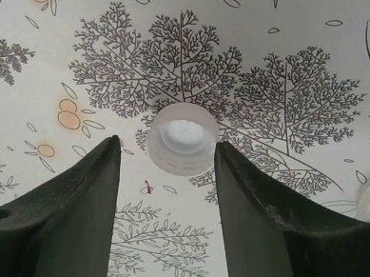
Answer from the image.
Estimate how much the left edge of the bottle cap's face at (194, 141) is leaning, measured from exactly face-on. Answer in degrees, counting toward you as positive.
-2
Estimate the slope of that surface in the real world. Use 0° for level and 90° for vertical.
10°
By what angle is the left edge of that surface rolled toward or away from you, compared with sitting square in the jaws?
away from me by 4°
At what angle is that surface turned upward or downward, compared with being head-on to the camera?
downward by 26°
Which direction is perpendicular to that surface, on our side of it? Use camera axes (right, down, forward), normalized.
[-0.05, 0.44, -0.90]
